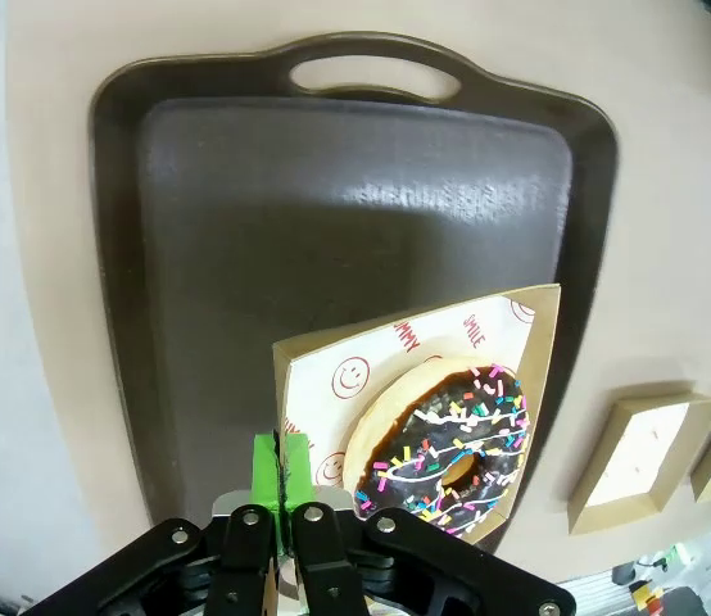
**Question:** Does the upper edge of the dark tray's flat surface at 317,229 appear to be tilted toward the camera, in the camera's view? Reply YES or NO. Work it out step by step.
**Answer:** Normal (right, down, forward): (0.15, 0.41, -0.90)
Result: YES

